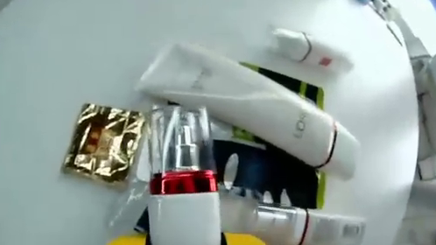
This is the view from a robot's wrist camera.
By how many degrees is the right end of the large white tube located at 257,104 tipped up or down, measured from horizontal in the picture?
29 degrees down.
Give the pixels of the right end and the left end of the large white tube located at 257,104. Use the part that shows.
354,172 and 147,56
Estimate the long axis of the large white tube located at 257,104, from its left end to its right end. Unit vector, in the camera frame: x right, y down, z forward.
x=0.87, y=0.47, z=-0.16
